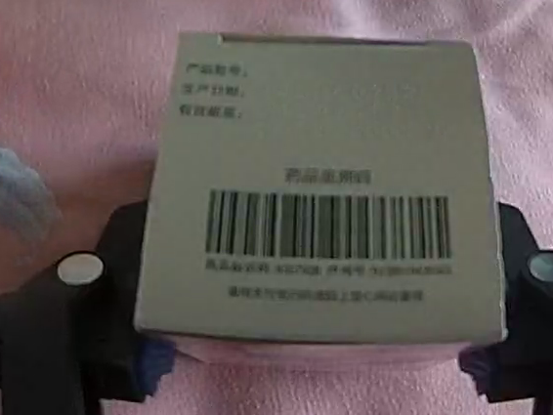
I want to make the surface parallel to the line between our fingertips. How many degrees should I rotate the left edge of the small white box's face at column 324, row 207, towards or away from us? Turn it away from us by 1 degree
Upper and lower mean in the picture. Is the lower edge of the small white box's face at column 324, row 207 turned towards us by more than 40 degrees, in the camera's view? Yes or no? No
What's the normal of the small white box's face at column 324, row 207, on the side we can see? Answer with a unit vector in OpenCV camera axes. (-0.03, -0.33, -0.94)
